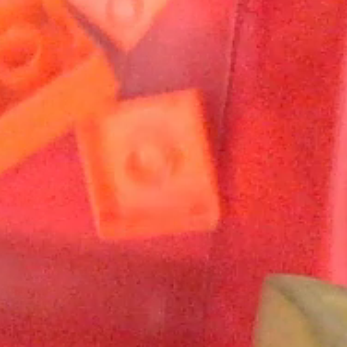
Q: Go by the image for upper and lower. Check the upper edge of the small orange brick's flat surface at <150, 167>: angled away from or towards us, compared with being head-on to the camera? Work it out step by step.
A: Normal (right, down, forward): (0.10, 0.18, -0.98)
Result: Towards.
